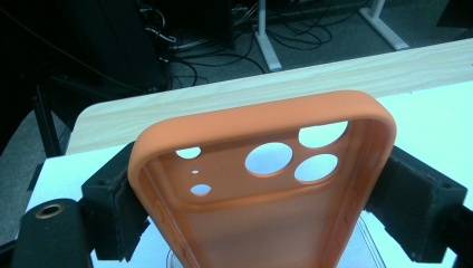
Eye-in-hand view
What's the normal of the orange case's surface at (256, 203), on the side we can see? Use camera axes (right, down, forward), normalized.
[0.11, 0.58, -0.81]
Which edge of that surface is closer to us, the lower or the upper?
the upper edge
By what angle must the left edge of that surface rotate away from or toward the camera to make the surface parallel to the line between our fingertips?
turn it 6° away from the camera
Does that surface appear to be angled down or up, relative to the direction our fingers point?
down
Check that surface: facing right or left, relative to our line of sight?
right
